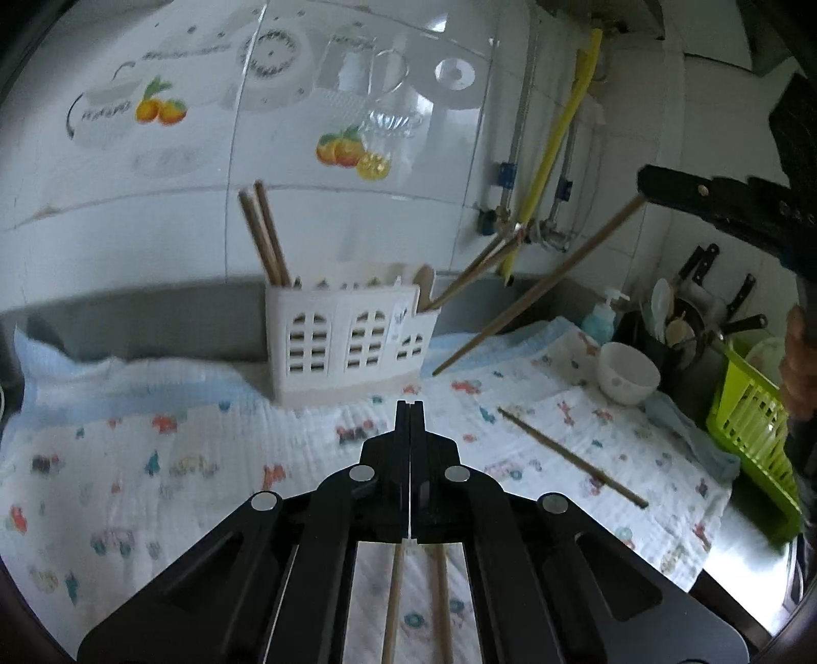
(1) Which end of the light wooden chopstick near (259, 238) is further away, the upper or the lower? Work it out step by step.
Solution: Ends: upper (242, 189); lower (278, 285)
Axis, lower to upper (right, down, forward): [0.01, -0.56, -0.83]
Result: lower
